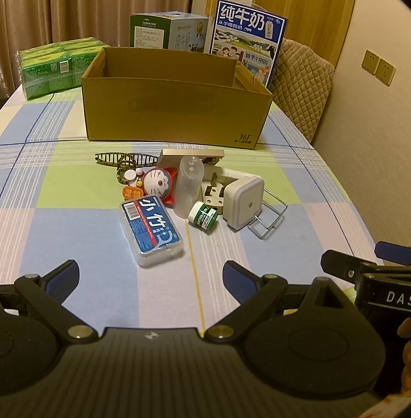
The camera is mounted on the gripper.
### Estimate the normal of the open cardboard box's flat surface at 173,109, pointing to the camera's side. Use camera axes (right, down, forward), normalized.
x=0.15, y=0.81, z=-0.57

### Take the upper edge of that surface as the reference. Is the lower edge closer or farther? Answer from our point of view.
farther

